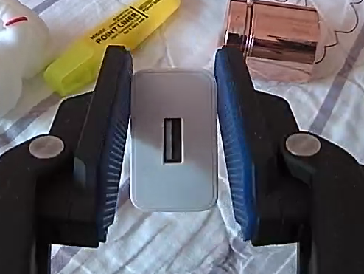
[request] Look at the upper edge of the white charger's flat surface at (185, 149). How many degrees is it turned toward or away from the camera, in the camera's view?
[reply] away from the camera by 9°
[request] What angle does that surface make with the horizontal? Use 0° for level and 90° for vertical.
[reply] 19°
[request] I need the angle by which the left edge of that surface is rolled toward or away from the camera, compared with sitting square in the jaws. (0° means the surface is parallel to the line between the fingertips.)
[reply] away from the camera by 1°
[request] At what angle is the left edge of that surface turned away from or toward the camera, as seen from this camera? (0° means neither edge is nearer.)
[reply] toward the camera by 2°
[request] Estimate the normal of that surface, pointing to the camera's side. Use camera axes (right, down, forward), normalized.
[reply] x=0.03, y=-0.18, z=-0.98
